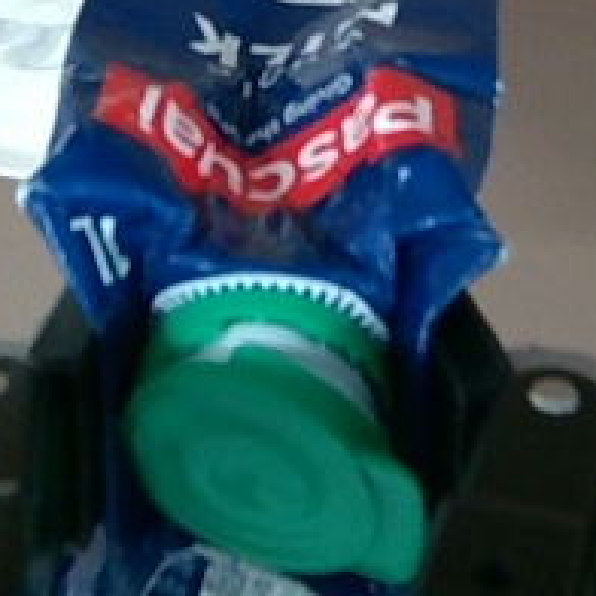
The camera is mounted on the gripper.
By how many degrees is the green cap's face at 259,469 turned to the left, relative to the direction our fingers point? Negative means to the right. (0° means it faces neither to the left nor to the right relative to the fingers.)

12

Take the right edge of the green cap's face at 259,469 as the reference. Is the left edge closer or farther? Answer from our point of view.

farther

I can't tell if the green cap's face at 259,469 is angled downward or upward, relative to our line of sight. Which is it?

downward

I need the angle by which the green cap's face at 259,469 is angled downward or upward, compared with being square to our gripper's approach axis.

9 degrees downward

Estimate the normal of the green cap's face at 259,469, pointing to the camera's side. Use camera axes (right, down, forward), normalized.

[-0.24, 0.57, -0.78]

